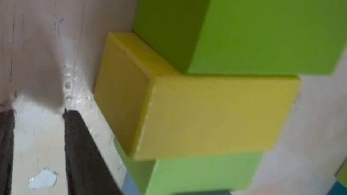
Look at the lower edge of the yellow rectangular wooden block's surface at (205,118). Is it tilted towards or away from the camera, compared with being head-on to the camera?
Away from the camera

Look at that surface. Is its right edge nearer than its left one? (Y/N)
N

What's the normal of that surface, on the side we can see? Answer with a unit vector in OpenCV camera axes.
(0.57, 0.56, -0.60)

